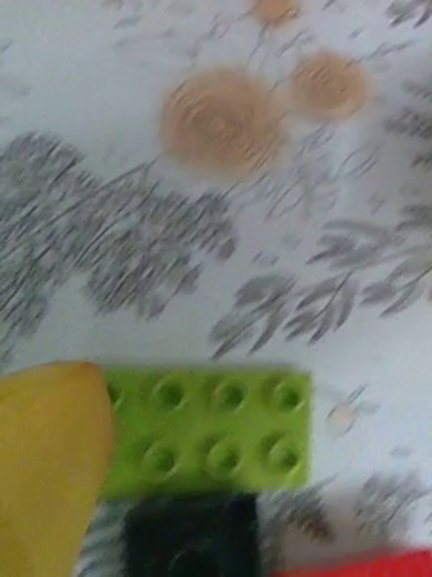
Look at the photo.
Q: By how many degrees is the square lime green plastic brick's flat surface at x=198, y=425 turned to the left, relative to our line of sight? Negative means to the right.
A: -6
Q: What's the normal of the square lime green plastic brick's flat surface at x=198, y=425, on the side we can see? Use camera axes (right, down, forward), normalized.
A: (0.11, -0.26, -0.96)
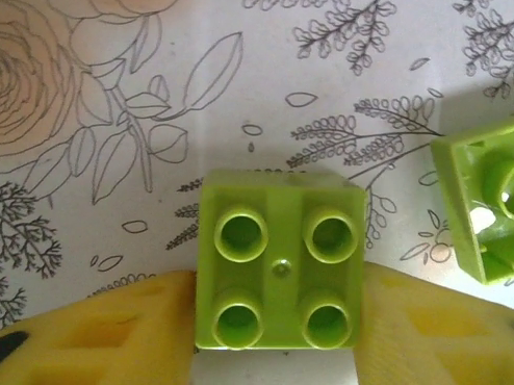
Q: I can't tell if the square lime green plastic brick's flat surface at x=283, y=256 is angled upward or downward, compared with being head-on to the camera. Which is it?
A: down
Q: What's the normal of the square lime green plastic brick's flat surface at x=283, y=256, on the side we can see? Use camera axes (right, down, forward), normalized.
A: (0.03, 0.19, -0.98)
